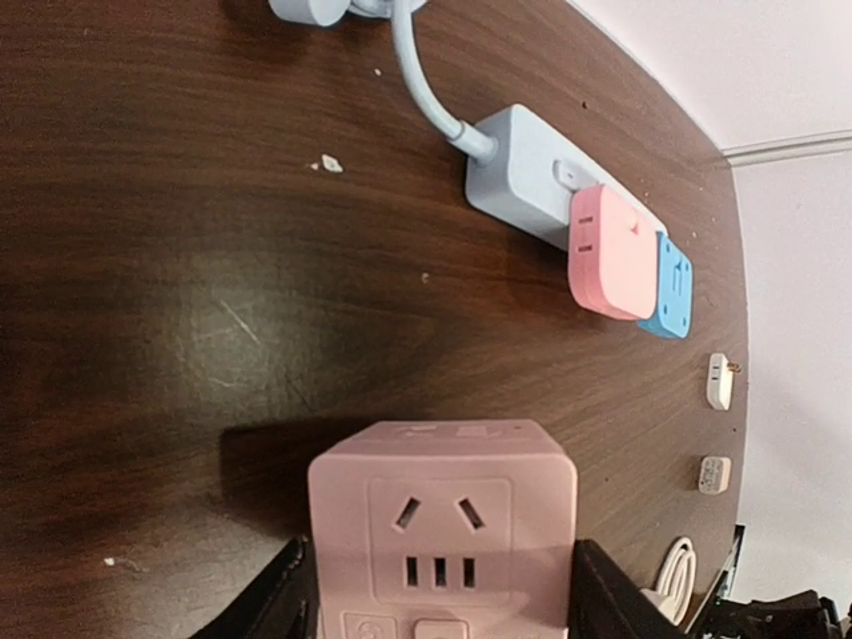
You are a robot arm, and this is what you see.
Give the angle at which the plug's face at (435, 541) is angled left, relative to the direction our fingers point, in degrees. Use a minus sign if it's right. 3
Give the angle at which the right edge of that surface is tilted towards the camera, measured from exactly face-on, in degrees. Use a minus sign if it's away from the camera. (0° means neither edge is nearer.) 3
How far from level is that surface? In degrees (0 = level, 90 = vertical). 45°
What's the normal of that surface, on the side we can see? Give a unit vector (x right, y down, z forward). x=-0.08, y=-0.15, z=-0.99
